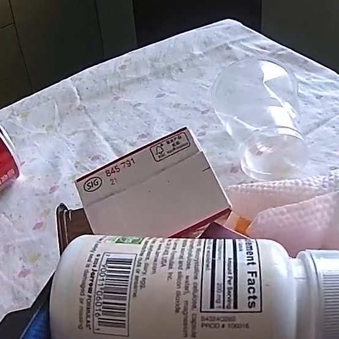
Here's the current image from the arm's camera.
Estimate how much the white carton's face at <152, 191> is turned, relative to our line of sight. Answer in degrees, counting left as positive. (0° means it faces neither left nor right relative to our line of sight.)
10

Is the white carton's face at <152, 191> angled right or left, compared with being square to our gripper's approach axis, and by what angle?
left by 4°

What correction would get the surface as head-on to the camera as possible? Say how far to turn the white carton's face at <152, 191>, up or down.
turn it down by 11°

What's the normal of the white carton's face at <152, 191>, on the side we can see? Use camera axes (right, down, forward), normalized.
(-0.13, -0.24, -0.96)

